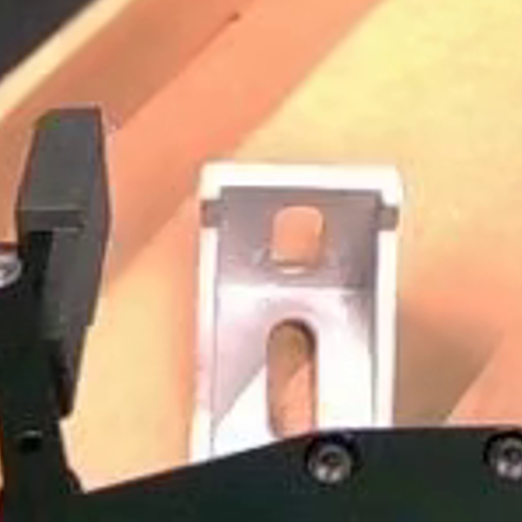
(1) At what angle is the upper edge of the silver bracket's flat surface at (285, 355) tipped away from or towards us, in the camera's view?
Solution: Away by 24°
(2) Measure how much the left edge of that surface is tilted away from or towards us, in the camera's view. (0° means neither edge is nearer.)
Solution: Towards by 7°
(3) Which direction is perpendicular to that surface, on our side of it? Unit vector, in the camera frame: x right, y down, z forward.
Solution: (0.09, -0.46, -0.88)
